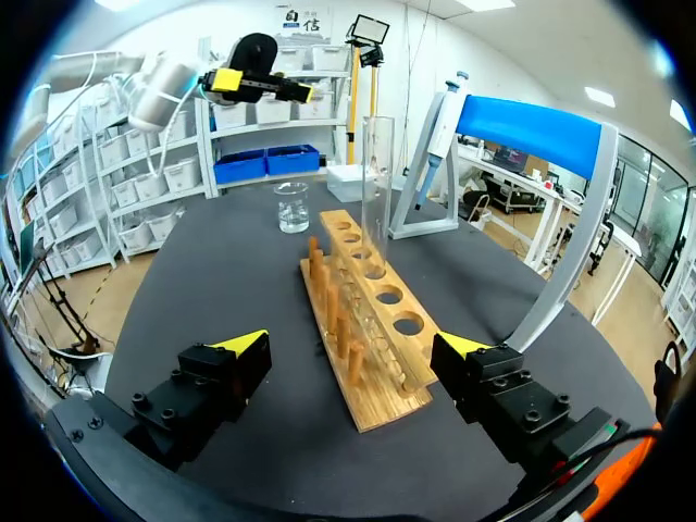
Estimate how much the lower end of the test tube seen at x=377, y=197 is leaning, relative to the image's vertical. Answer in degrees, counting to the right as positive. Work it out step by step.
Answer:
Ends: lower x=372, y=278; upper x=380, y=116
Result: -3
